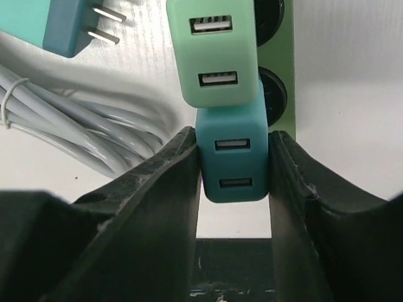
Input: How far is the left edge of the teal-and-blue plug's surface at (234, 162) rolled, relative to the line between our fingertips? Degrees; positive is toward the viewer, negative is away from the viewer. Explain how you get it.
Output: Normal (right, down, forward): (-0.09, 0.60, -0.79)
Line between the fingertips: (0.99, 0.02, -0.11)
Result: 1
